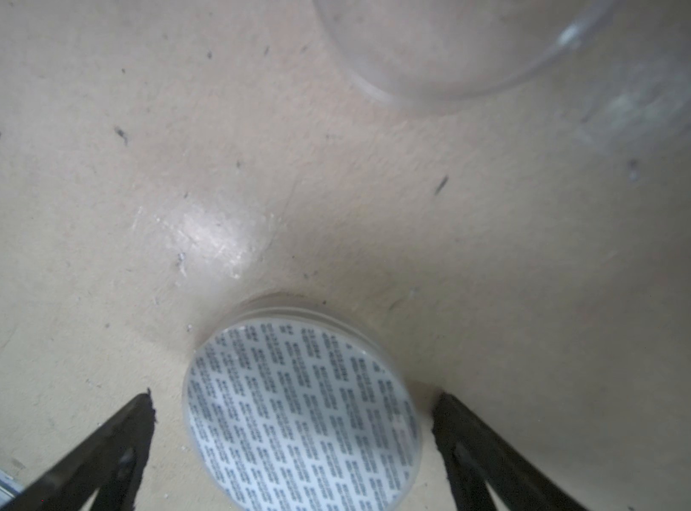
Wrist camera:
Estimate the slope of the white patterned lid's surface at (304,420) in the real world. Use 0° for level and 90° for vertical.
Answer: 2 degrees.
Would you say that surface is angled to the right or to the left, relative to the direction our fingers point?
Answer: To the left.
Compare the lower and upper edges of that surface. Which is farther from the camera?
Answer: The lower edge.
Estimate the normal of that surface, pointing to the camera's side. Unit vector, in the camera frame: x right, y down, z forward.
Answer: [-0.01, 0.31, -0.95]
